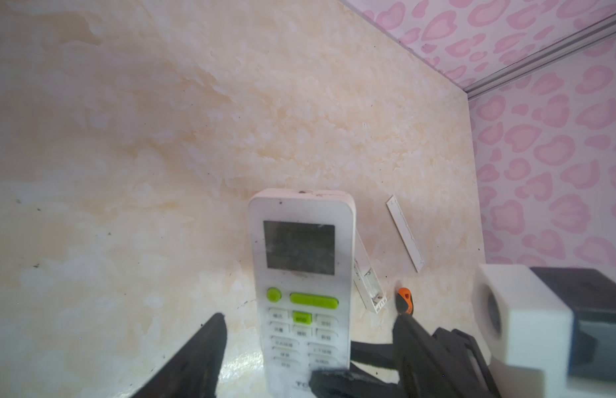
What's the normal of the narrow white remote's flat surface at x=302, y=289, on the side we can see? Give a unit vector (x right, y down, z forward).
[-0.16, 0.38, -0.91]
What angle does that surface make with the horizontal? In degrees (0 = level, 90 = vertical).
51 degrees
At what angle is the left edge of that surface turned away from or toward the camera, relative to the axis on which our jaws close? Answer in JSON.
{"direction": "away", "degrees": 9}
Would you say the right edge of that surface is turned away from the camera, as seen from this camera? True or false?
false
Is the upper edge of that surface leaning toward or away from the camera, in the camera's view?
toward
